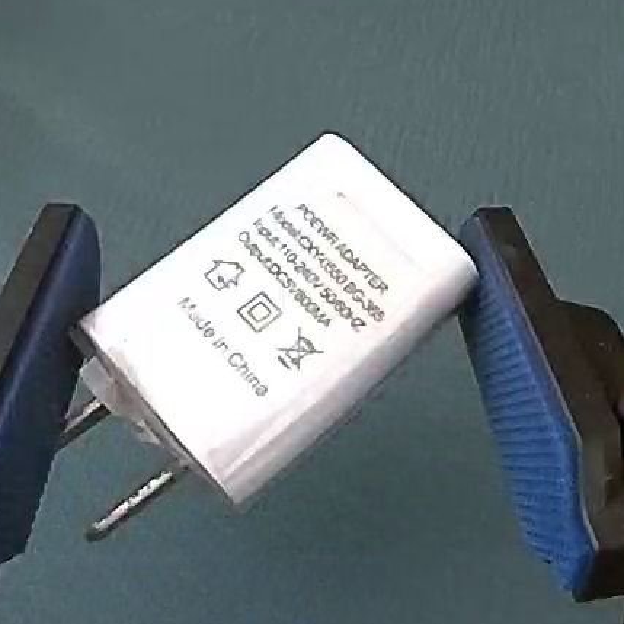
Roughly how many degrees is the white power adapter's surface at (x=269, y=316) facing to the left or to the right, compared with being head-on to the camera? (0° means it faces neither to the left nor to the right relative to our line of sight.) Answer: 2° to the right.
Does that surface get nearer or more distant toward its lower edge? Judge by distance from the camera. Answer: Nearer.
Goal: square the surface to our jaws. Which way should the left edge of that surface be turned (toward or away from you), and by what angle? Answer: Turn it 2° away from me.
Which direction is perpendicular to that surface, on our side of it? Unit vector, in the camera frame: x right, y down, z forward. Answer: [0.08, -0.29, -0.95]
